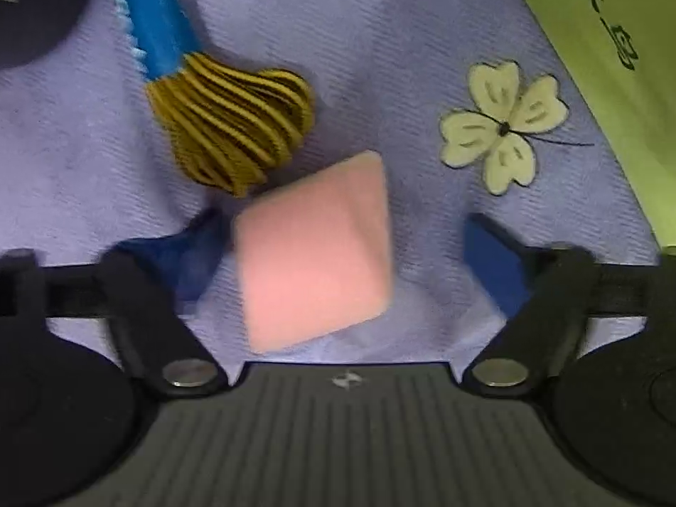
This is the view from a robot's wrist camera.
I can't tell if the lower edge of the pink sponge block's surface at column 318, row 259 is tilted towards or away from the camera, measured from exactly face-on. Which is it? away
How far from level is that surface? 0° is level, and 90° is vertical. 2 degrees
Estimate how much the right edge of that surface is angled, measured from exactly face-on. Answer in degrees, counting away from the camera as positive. 0
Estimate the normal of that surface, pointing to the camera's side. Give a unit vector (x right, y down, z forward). x=0.04, y=0.29, z=-0.96
